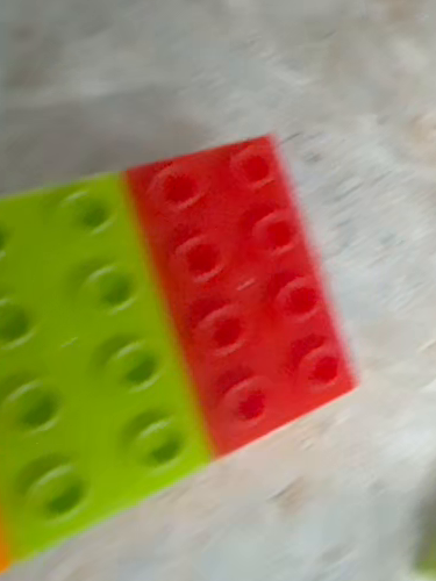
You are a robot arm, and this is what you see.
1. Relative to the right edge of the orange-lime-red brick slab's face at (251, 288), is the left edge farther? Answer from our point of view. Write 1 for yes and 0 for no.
0
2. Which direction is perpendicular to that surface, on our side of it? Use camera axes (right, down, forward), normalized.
(0.28, -0.11, -0.95)
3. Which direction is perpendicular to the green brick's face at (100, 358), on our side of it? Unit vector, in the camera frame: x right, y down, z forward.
(0.35, -0.14, -0.93)
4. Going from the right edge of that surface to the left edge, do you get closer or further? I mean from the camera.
Closer.
